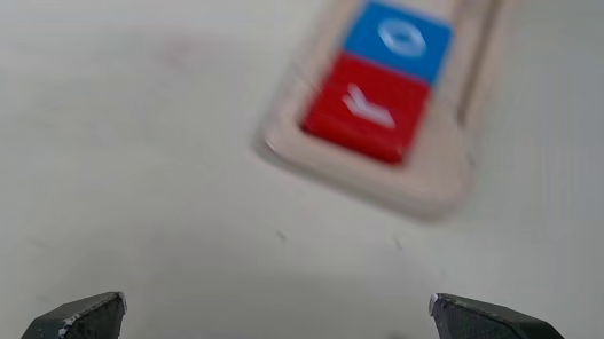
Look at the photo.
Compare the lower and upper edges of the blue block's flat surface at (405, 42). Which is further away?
The upper edge
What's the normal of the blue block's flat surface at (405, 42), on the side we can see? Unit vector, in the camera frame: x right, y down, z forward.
x=0.17, y=-0.63, z=-0.76
